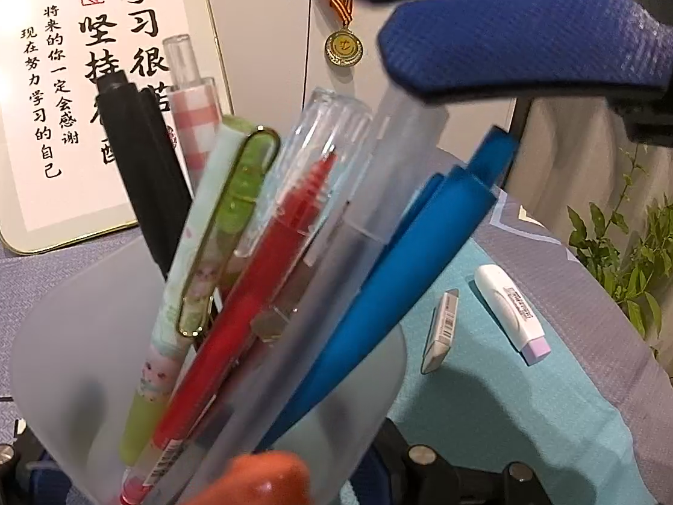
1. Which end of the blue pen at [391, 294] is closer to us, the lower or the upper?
Upper
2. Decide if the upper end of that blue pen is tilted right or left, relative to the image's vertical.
Right
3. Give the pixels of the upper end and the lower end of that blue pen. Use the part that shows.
[503, 130] and [255, 442]
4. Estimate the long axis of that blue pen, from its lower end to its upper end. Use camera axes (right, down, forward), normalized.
(0.58, -0.79, -0.19)
